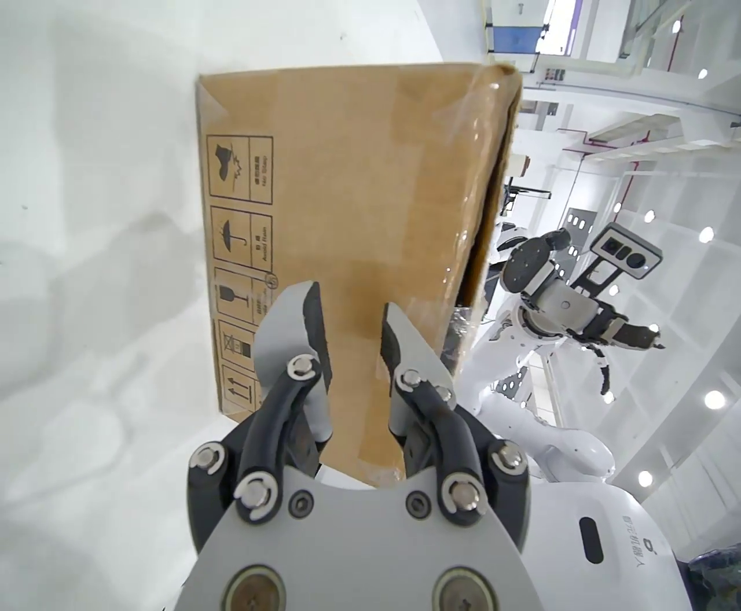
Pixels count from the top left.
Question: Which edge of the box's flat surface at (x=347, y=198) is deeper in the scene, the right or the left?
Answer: left

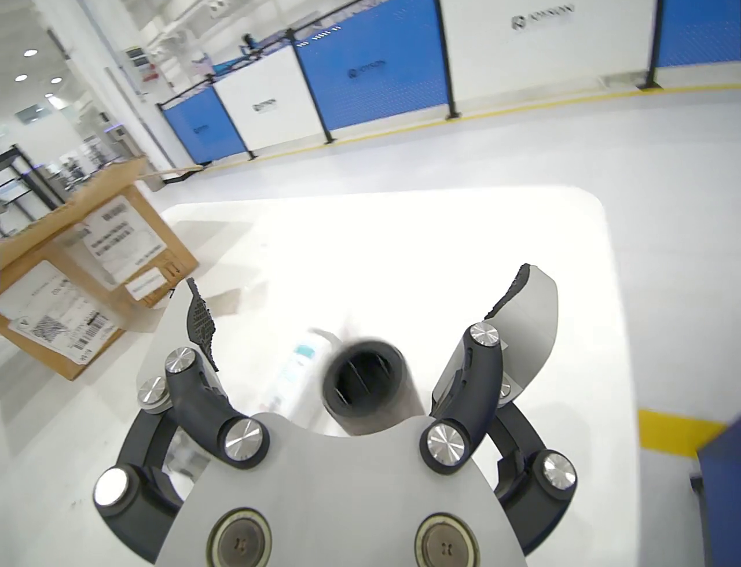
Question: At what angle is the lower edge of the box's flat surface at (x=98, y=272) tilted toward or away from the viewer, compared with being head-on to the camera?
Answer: away by 7 degrees

